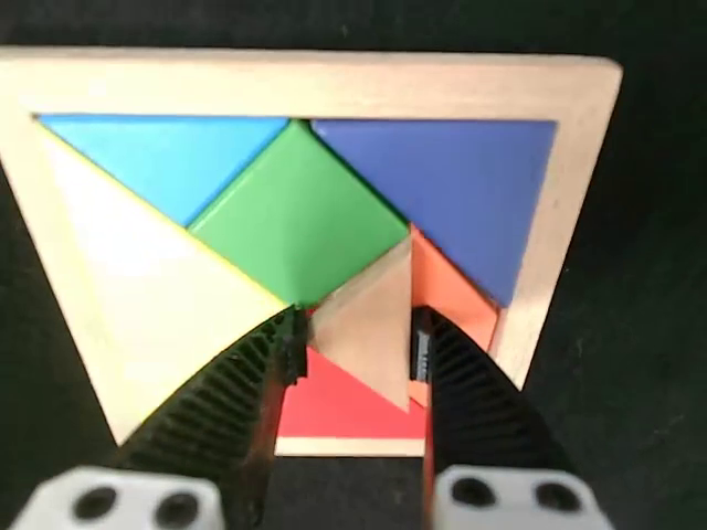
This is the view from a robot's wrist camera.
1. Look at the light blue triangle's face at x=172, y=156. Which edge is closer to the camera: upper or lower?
upper
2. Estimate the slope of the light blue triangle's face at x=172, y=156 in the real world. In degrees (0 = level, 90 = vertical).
2°
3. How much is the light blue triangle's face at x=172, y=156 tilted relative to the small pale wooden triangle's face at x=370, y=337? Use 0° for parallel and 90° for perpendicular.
1°
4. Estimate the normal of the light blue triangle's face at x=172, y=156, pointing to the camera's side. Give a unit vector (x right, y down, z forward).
x=-0.03, y=0.58, z=-0.82
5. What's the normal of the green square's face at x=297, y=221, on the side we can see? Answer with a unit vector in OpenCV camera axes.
x=-0.05, y=0.59, z=-0.80
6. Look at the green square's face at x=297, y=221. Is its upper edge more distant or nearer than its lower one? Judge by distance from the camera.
nearer
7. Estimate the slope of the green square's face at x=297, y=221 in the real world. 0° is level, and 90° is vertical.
3°
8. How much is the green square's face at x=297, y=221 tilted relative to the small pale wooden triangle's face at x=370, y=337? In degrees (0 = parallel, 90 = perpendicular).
2°
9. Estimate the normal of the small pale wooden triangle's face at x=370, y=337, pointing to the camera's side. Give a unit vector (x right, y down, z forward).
x=-0.06, y=0.57, z=-0.82
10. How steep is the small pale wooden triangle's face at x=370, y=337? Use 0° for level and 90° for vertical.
3°
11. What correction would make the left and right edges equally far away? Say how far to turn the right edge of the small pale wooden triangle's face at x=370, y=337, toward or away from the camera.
turn it away from the camera by 2°
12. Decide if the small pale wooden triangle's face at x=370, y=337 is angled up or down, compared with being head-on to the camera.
down
